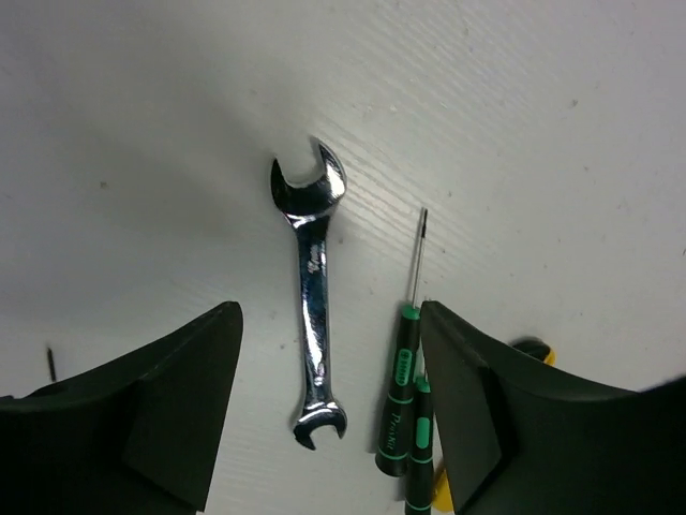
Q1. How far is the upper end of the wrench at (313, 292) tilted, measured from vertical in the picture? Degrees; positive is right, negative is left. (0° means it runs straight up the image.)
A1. -3

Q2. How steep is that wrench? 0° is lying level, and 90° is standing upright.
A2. 0°

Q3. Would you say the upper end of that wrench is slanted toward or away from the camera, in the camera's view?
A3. toward

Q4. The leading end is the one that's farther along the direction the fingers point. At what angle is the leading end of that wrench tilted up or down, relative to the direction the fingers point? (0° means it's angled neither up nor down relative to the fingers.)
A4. 62° up

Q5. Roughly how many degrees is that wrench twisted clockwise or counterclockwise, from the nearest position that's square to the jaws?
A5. 1° counterclockwise

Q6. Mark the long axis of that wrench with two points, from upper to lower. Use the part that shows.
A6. (305, 142) and (323, 449)

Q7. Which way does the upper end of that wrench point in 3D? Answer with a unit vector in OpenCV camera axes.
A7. [-0.03, -0.93, -0.37]

